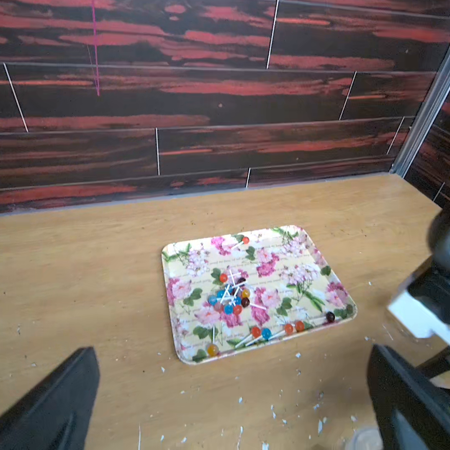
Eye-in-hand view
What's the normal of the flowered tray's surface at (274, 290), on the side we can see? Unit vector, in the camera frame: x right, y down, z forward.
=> x=0.10, y=-0.73, z=-0.67
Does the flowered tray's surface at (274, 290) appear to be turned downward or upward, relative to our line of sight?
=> Upward.
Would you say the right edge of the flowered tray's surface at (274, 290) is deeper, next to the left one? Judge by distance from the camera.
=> Yes.
